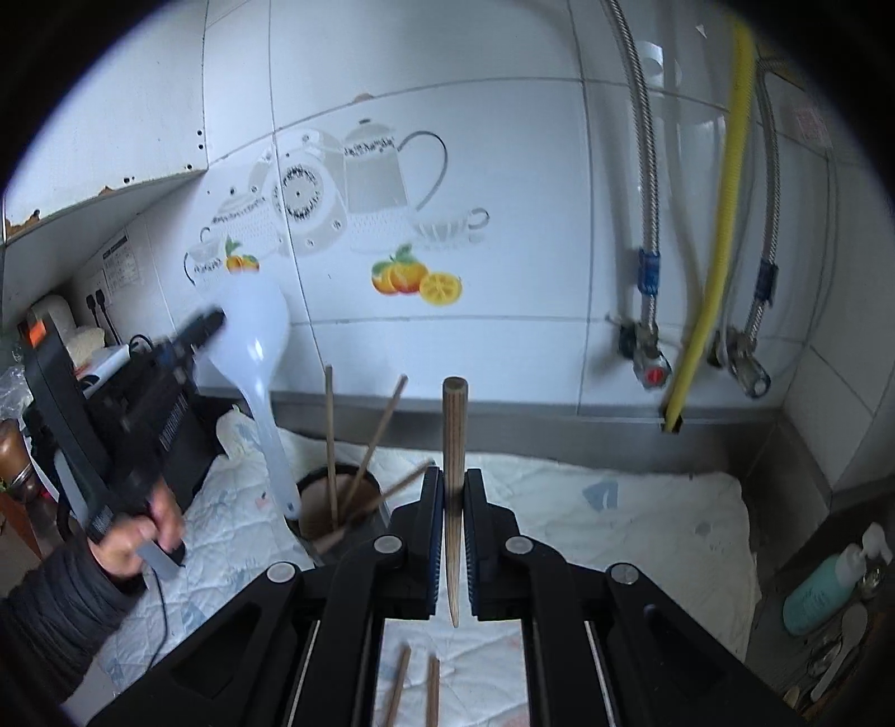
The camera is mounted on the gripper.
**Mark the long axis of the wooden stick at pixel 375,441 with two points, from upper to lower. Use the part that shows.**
406,375 and 344,506

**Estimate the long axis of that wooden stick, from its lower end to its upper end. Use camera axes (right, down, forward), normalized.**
x=0.44, y=-0.89, z=0.07

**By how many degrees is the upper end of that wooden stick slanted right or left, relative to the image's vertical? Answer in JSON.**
{"direction": "right", "degrees": 25}

